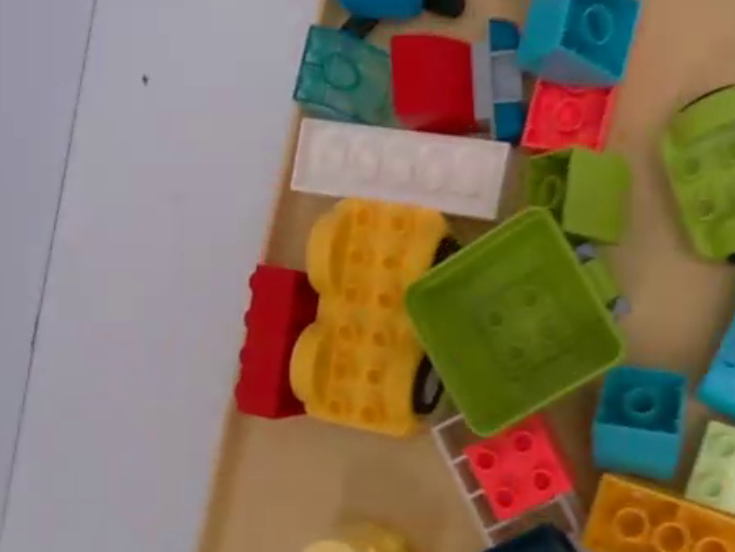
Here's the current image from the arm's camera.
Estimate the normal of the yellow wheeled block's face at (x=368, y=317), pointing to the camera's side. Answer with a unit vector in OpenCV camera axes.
(-0.55, -0.08, -0.83)
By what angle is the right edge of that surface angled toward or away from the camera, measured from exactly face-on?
Toward the camera by 33°
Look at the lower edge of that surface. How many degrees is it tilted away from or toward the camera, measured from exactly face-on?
Toward the camera by 1°
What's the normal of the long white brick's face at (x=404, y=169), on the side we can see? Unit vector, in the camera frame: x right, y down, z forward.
(-0.45, 0.09, -0.89)
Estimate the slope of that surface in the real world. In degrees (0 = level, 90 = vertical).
11°
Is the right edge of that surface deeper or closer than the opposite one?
Closer
